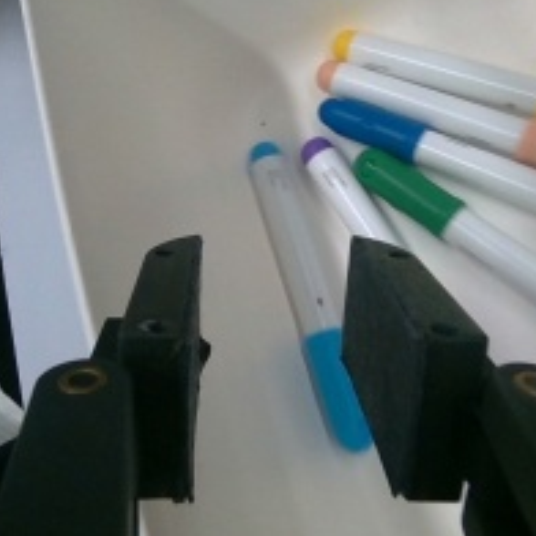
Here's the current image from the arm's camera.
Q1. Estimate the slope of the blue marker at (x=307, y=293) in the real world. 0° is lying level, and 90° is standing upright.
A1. 6 degrees

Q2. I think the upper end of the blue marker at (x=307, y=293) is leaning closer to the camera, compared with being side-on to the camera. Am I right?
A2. no

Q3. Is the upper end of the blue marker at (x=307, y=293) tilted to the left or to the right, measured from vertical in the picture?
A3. left

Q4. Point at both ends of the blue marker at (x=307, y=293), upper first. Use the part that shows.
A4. (x=262, y=143) and (x=354, y=452)

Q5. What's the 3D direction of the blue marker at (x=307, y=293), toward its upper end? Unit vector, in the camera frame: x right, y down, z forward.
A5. [-0.25, -0.91, 0.34]

